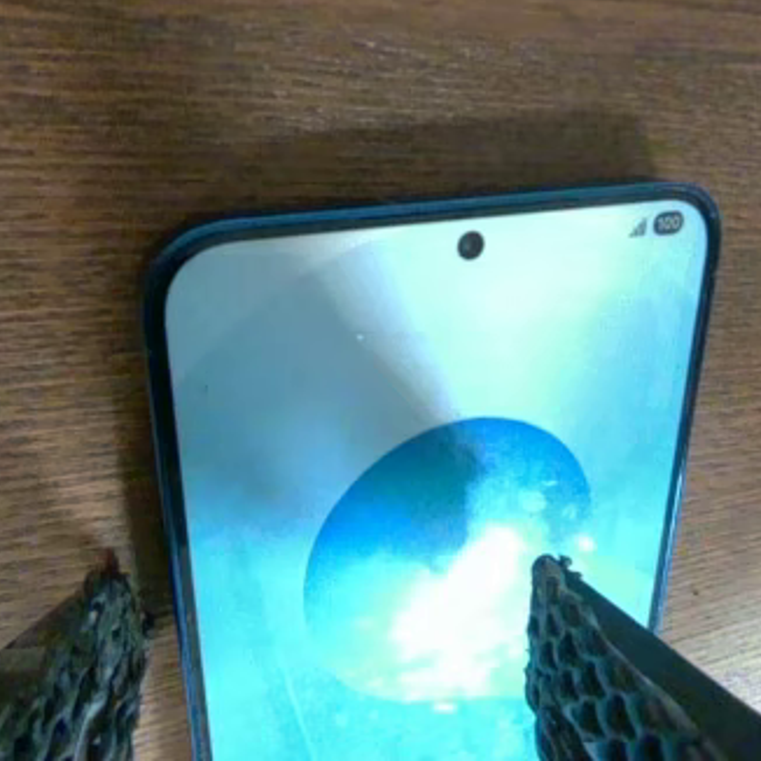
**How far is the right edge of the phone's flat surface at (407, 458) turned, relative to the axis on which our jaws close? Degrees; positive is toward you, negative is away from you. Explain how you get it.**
Normal (right, down, forward): [0.36, 0.35, -0.86]
Line between the fingertips: [1.00, 0.01, 0.06]
Result: -18

